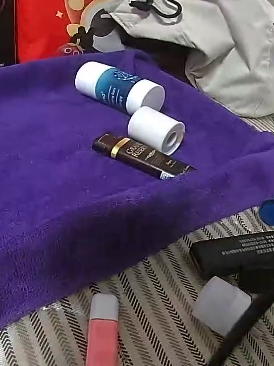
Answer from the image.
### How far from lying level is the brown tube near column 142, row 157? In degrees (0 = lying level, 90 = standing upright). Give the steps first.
Ends: right column 189, row 177; left column 94, row 140
Axis, left to right (right, down, forward): (0.90, 0.38, -0.21)
Up: (0.19, -0.75, -0.64)
Result: 1 degree

